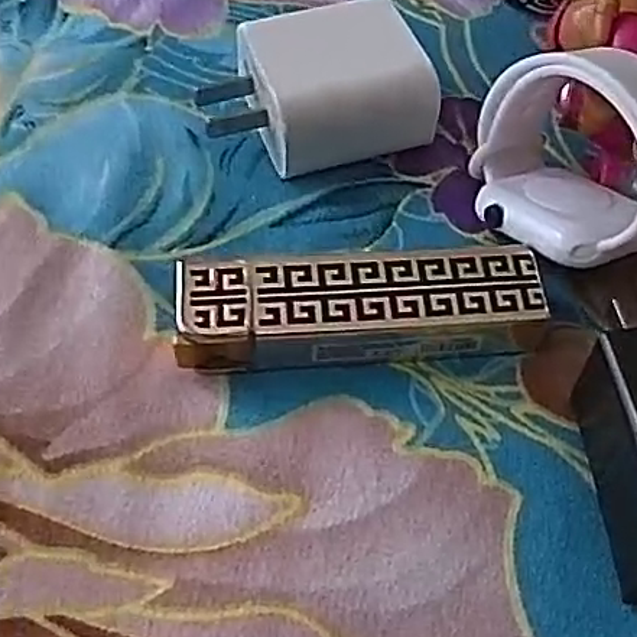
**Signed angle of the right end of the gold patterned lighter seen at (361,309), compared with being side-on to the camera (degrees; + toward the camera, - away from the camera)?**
-7

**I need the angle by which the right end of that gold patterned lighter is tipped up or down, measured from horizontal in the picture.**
up by 3°

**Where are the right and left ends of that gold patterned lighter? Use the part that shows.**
(548,298) and (173,318)

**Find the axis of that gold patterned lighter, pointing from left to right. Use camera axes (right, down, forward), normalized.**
[1.00, -0.05, 0.07]

